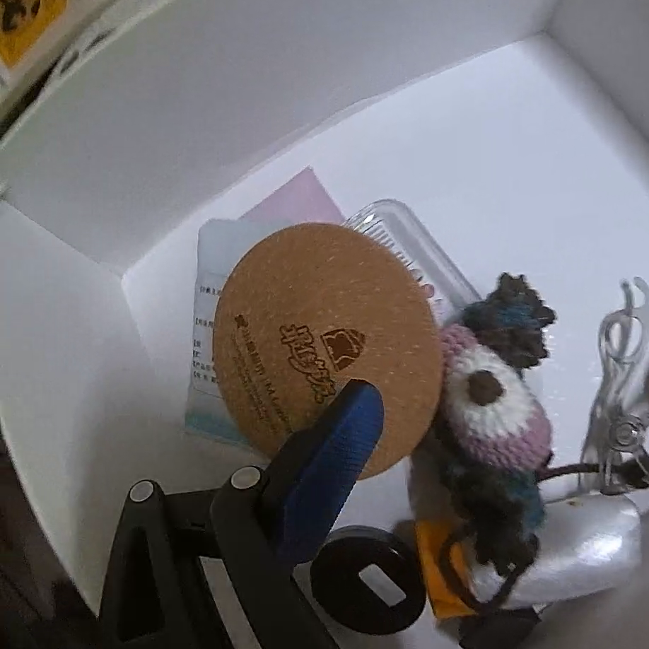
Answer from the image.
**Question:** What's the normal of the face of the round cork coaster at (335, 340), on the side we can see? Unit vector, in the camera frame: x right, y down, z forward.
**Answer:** (-0.34, 0.02, -0.94)

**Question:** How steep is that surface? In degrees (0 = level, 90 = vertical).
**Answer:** 11 degrees

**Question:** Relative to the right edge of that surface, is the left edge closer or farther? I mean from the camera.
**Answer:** Farther

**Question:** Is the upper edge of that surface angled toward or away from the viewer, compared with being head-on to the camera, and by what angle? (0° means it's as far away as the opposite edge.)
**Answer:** Toward by 3 degrees

